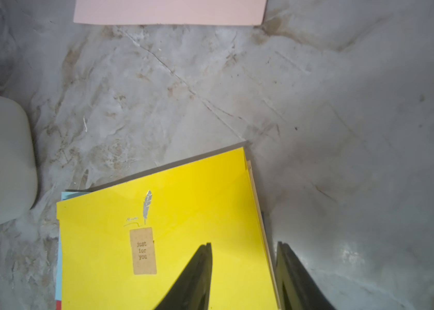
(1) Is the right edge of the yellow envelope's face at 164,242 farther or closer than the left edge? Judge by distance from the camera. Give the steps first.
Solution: Normal (right, down, forward): [-0.45, -0.03, -0.89]
Result: closer
